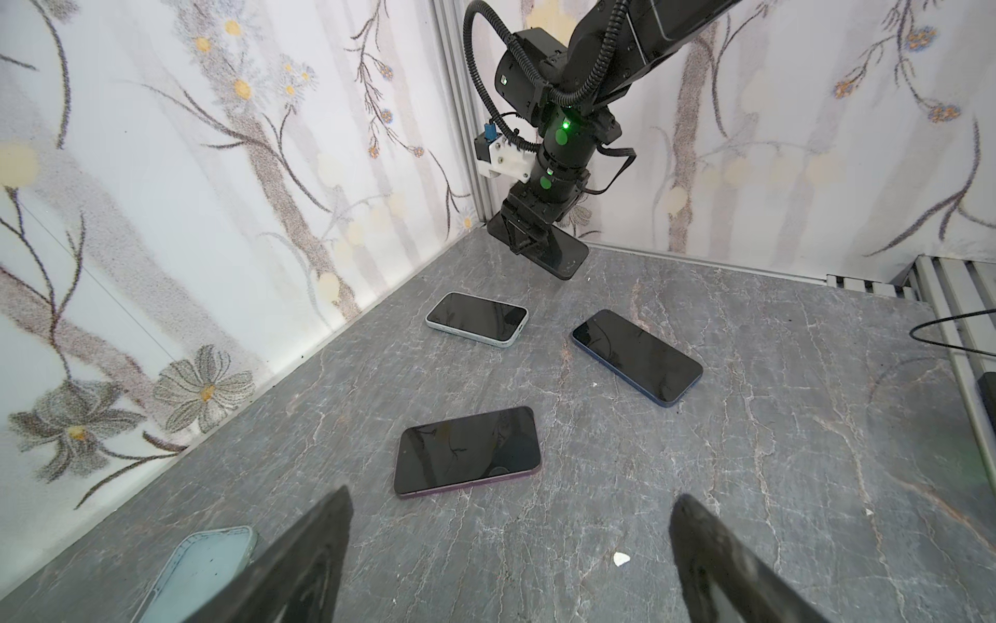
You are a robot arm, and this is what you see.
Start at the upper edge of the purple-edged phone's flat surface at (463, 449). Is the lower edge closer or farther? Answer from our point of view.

closer

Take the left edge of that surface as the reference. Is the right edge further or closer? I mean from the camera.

closer

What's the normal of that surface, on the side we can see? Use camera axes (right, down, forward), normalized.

(-0.14, -0.77, -0.63)

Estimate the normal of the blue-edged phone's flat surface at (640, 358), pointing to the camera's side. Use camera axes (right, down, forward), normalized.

(-0.19, -0.76, -0.62)

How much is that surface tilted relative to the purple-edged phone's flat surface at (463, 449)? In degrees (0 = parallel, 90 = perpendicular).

3 deg

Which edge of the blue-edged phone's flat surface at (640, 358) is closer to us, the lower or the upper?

the lower edge

